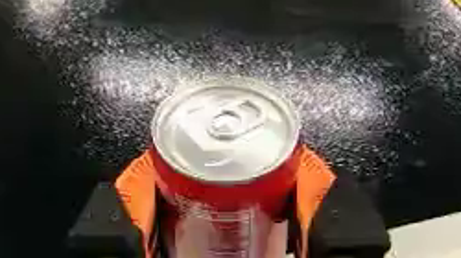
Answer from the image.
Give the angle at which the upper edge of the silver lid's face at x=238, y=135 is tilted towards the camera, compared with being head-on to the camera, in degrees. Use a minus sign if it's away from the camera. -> -37
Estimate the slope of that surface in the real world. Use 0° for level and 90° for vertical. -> 1°
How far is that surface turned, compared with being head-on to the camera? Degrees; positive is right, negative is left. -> 2
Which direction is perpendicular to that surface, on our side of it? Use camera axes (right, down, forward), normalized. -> [0.02, -0.61, -0.79]
